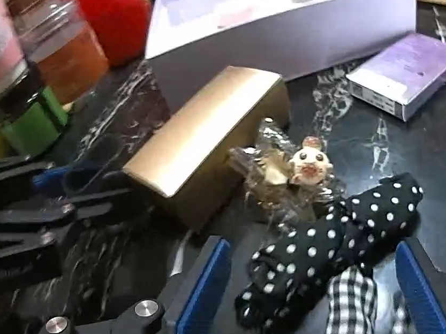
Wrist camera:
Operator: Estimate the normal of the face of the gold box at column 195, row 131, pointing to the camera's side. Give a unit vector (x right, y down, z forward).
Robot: x=-0.30, y=-0.62, z=-0.72
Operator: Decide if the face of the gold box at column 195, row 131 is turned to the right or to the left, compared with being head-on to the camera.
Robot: To the left
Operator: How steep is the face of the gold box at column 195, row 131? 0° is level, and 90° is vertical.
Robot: 3°
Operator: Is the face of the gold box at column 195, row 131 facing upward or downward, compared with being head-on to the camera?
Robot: Upward
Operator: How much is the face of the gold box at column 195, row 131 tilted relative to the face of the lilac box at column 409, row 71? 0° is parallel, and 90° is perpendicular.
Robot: 3°
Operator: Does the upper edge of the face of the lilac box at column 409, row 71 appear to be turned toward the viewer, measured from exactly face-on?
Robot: No
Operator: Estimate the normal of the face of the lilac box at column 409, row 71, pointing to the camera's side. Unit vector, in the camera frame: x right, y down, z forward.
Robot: x=-0.33, y=-0.65, z=-0.69
